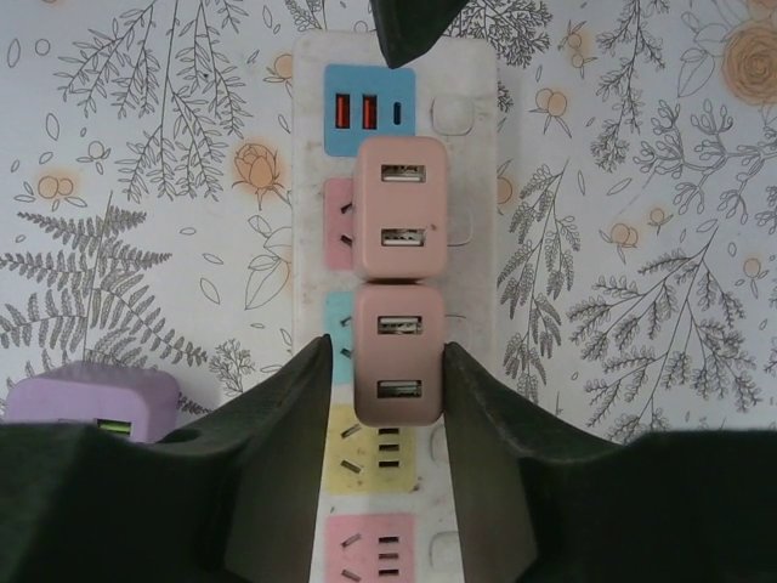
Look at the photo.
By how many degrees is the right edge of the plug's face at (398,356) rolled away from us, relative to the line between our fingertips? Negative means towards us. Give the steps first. Normal (right, down, forward): (0.09, 0.01, -1.00)
Line between the fingertips: (1.00, 0.00, -0.01)
Result: 6
